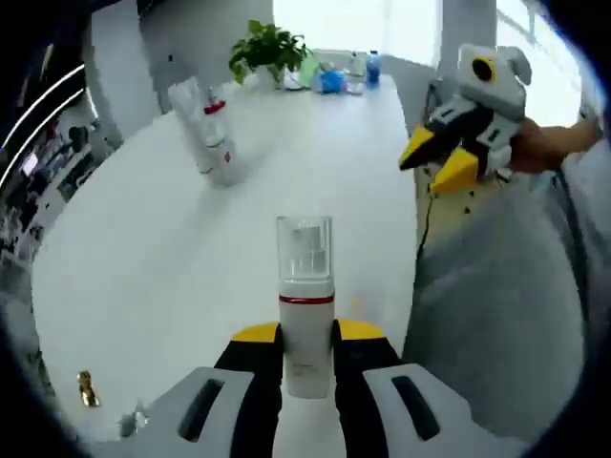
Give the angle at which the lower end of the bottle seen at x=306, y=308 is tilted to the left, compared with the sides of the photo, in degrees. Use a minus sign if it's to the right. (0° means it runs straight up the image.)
-1
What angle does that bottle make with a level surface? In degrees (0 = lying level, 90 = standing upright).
39°
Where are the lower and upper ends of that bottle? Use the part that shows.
x=308, y=398 and x=304, y=216
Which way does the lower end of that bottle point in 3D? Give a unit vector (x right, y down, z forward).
[0.02, 1.00, 0.01]
